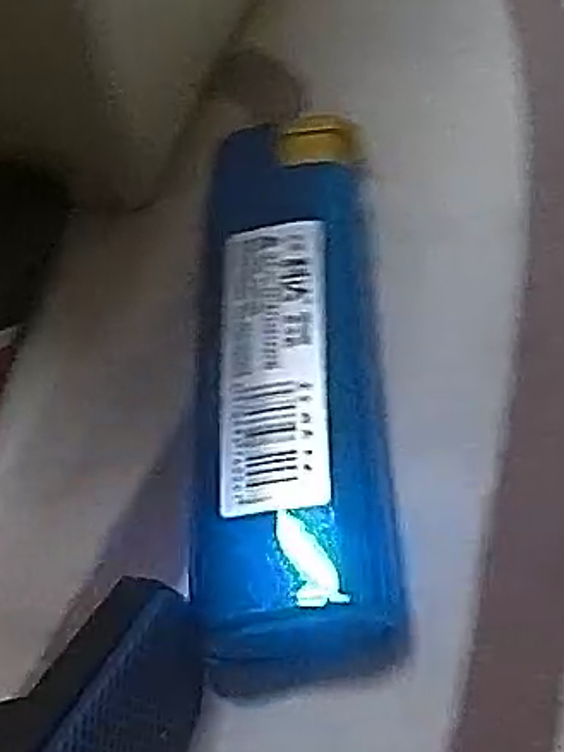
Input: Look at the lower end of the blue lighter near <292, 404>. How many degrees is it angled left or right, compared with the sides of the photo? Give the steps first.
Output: Ends: lower <305, 694>; upper <299, 114>
Result: 1° right.
